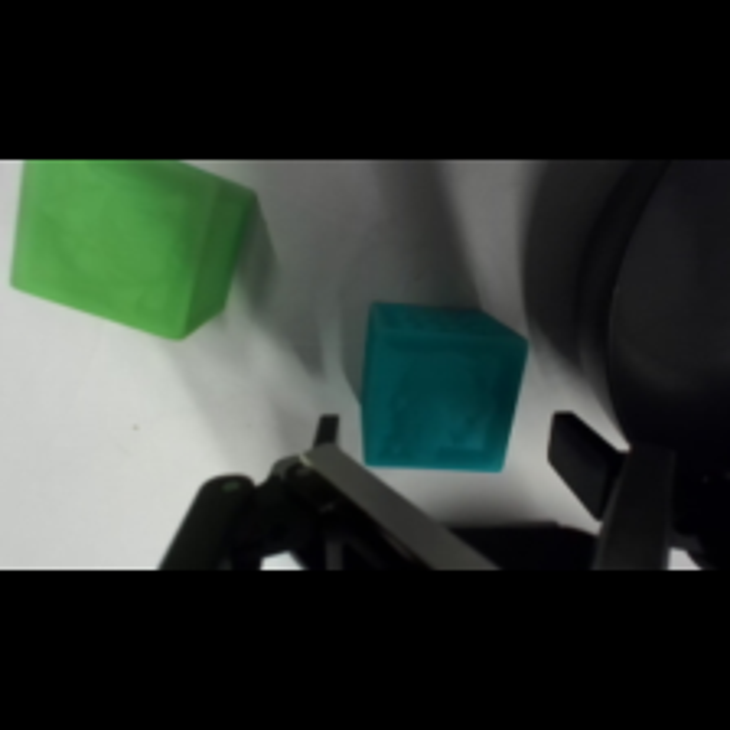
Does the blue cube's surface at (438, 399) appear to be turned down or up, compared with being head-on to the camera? Down.
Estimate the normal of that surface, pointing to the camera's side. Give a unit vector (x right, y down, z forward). (0.02, 0.26, -0.97)
